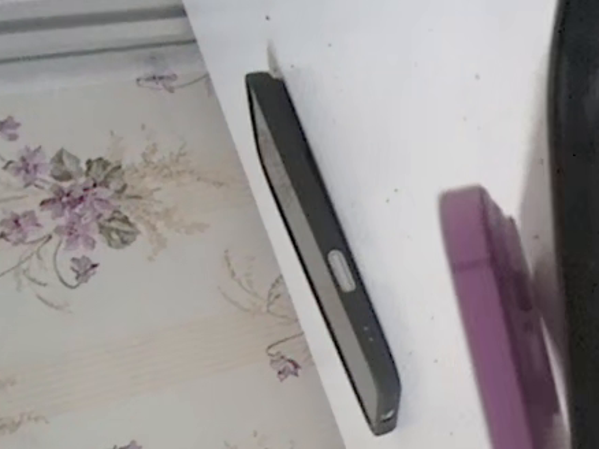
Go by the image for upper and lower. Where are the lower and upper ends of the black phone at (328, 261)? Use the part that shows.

(394, 430) and (253, 71)

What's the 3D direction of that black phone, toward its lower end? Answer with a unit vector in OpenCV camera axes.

(0.30, 0.88, -0.36)

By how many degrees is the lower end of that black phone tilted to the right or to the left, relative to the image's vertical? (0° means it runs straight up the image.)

Right by 21 degrees.

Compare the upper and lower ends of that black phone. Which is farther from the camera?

Upper.

